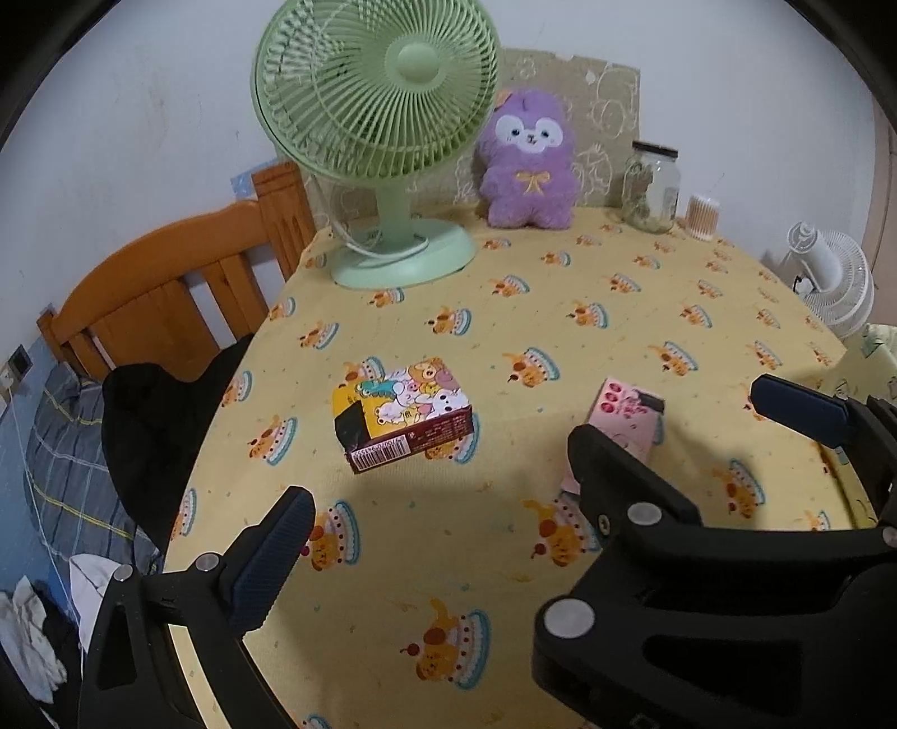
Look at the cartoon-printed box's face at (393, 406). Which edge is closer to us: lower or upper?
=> the lower edge
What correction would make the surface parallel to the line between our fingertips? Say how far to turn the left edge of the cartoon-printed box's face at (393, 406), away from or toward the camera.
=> turn it 5° toward the camera
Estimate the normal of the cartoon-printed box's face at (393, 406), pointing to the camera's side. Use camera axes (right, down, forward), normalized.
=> [-0.08, -0.68, -0.73]
